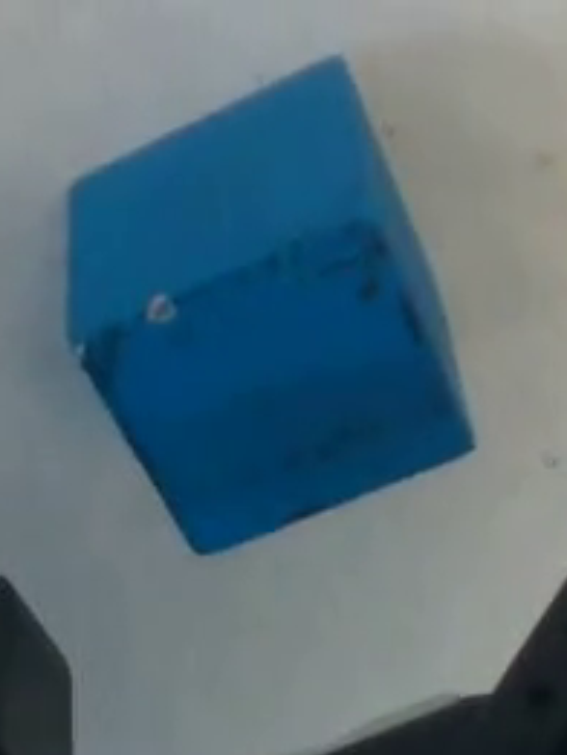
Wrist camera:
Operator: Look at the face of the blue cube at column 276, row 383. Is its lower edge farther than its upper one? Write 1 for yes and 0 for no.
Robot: 1
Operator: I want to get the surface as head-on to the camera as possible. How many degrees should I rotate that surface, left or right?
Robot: Turn it 5 degrees left.
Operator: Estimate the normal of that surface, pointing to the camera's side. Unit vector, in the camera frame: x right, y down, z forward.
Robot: [0.07, 0.55, -0.83]
